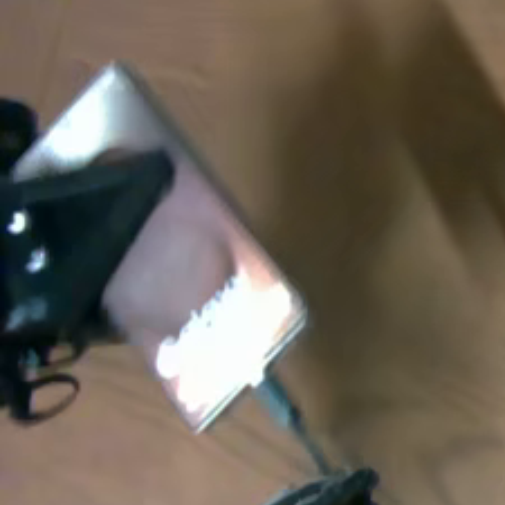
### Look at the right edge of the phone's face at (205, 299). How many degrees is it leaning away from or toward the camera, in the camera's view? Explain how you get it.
Normal (right, down, forward): x=-0.66, y=-0.05, z=-0.75
Result: 44 degrees toward the camera

